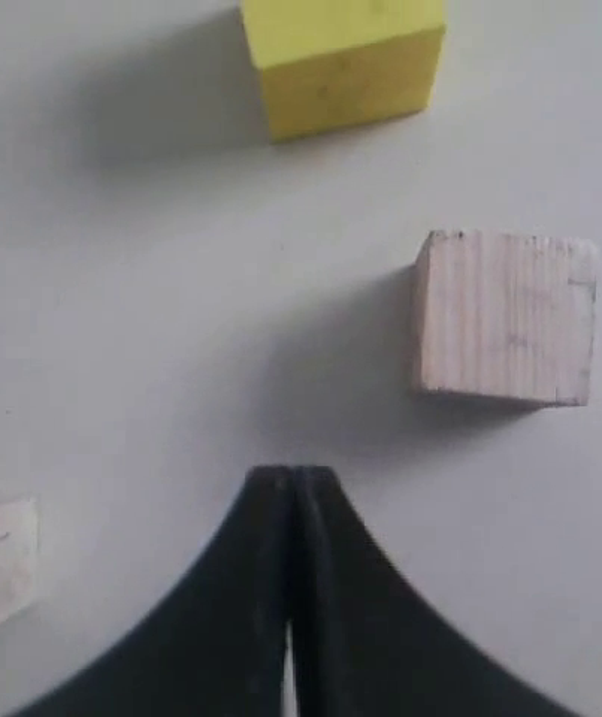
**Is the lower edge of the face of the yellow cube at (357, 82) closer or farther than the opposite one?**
Farther.

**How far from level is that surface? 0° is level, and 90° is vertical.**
88°.

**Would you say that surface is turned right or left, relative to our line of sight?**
Right.

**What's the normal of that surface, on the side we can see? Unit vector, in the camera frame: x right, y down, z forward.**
[0.20, 0.97, -0.11]

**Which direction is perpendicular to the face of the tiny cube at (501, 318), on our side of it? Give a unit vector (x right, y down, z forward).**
[-0.06, -0.08, -0.99]

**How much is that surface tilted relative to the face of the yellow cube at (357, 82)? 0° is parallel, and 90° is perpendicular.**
89°.

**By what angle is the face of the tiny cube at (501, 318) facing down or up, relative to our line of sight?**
Up by 8°.

